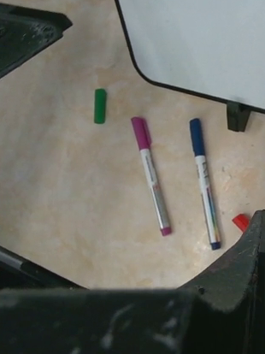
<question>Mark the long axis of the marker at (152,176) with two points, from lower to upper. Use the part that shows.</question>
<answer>(167,235) and (136,117)</answer>
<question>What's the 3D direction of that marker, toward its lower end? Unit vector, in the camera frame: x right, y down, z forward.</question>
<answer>[0.21, 0.93, -0.31]</answer>
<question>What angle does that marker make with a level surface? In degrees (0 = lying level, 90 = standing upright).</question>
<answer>0°.</answer>
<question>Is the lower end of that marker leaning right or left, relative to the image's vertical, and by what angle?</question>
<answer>14° right.</answer>
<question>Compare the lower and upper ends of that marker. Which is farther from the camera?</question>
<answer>Upper.</answer>
